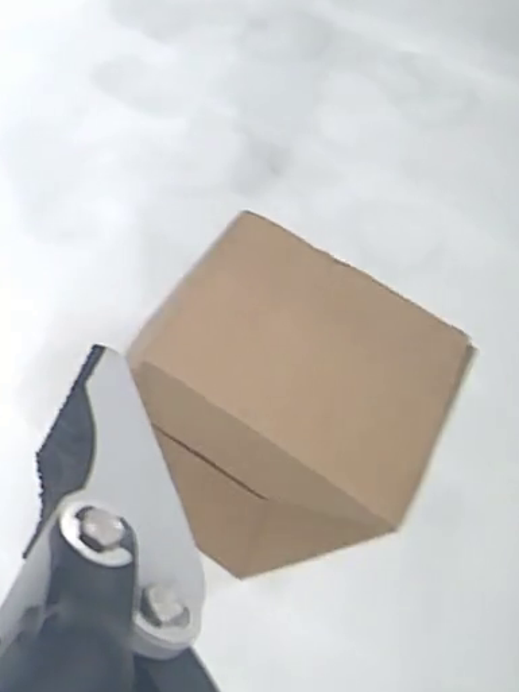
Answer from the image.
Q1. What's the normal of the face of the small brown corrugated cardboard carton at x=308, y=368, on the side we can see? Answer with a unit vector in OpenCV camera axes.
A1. x=0.48, y=-0.50, z=-0.73

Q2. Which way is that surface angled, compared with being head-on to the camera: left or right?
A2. Right

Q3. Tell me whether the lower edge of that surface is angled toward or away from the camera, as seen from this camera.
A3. Toward

